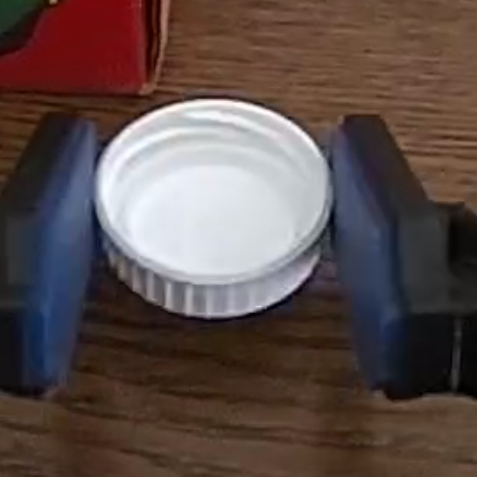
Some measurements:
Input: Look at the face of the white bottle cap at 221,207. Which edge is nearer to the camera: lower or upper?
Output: Lower.
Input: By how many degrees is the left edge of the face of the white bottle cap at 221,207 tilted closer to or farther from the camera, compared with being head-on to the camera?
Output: 1 degree closer.
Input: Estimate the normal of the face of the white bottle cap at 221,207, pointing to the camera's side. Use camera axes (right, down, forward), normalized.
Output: x=0.02, y=-0.53, z=-0.85
